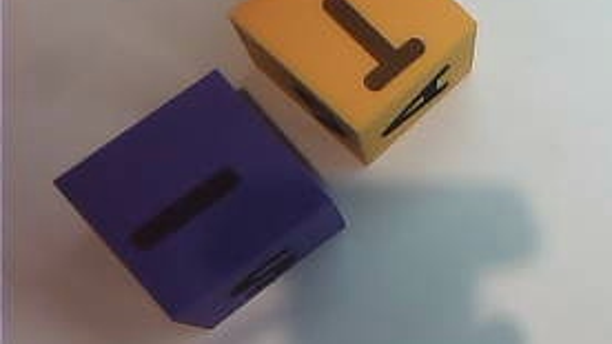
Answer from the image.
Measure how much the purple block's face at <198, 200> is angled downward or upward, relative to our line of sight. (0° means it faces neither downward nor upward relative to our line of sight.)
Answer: 10° up
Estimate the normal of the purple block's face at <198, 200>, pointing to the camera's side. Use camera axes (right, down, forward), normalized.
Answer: (-0.10, -0.20, -0.98)
